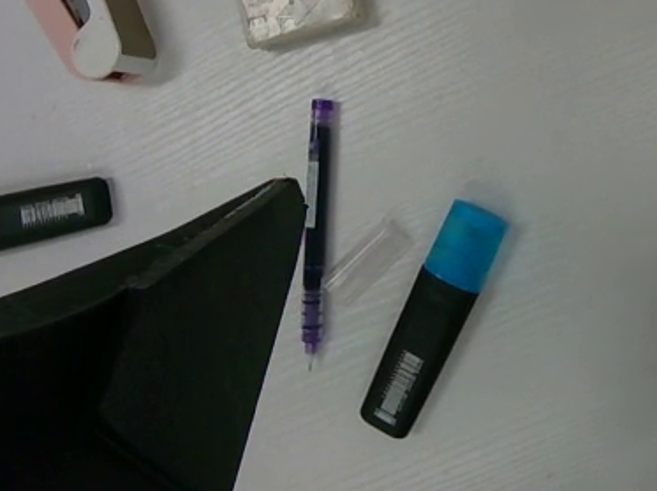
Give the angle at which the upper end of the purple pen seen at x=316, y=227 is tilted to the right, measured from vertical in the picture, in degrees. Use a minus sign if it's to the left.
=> 3
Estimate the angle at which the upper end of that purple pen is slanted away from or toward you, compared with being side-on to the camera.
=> Toward me by 9 degrees.
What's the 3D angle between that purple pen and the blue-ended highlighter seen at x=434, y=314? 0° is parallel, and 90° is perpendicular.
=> 22 degrees.
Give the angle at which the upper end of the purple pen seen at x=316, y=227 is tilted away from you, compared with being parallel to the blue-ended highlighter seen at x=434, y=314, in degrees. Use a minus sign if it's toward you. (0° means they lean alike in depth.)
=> 9
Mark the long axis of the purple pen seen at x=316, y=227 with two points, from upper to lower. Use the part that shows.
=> x=323, y=99 and x=309, y=363
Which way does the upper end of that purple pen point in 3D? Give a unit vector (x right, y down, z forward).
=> x=0.03, y=-0.98, z=-0.18
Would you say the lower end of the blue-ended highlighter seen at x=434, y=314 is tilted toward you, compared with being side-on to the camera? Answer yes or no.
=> No.
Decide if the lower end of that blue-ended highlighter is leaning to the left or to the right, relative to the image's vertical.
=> To the left.
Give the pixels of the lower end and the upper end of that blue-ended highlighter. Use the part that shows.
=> x=380, y=430 and x=483, y=209
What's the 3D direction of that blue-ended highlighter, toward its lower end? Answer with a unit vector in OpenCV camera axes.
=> x=-0.37, y=0.87, z=0.32
